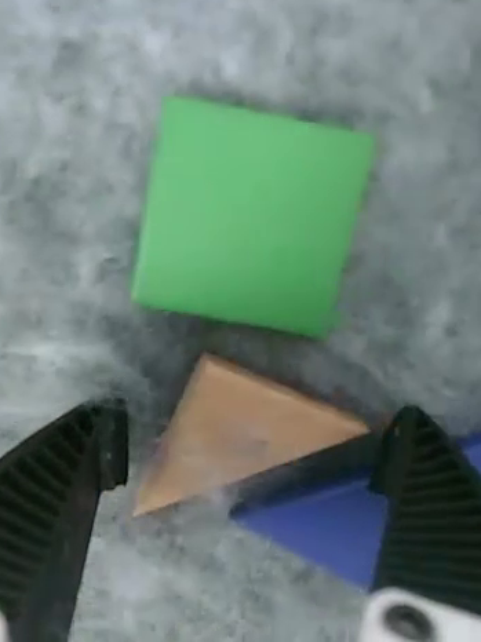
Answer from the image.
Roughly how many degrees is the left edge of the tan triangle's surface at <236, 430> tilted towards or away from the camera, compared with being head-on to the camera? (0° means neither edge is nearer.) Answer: 7° towards the camera
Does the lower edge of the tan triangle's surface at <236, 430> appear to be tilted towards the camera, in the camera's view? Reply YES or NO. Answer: NO
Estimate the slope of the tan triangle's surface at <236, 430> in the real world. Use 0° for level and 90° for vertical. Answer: 5°
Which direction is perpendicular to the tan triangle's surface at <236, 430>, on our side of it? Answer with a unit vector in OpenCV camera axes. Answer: (0.11, 0.33, -0.94)
